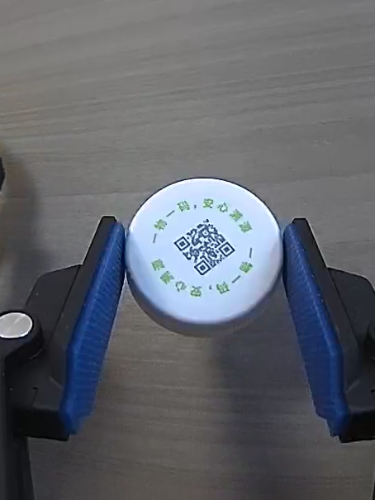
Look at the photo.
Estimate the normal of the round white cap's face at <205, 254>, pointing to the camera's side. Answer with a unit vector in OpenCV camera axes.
[-0.07, -0.42, -0.91]
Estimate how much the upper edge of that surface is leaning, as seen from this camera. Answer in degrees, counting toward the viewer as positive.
-24
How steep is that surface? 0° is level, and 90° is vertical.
16 degrees.
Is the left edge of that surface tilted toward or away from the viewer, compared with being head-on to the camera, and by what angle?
2 degrees away.
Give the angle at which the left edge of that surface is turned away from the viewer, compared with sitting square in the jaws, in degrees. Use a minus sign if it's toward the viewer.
3
